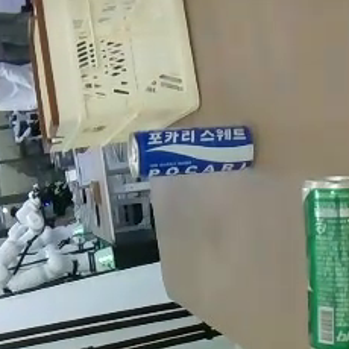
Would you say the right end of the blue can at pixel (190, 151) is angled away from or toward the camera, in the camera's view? Away.
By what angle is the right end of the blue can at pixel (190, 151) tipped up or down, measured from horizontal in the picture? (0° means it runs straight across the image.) 3 degrees up.
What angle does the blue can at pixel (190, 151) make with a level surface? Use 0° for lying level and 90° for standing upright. 86 degrees.
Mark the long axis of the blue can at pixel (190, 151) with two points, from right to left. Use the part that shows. (252, 149) and (129, 155)
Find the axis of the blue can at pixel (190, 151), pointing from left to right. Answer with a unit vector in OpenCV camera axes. (0.94, -0.07, 0.32)
